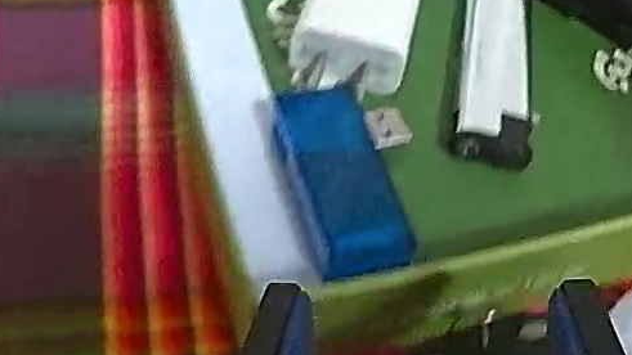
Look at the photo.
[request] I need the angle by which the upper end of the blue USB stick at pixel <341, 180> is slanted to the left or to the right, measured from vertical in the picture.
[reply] Left by 20°.
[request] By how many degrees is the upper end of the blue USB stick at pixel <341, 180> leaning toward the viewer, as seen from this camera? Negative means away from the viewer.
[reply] -34
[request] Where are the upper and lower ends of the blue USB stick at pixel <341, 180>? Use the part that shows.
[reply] <306, 82> and <376, 278>
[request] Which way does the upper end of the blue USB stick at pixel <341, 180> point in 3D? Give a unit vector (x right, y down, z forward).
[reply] (-0.26, -0.79, 0.56)
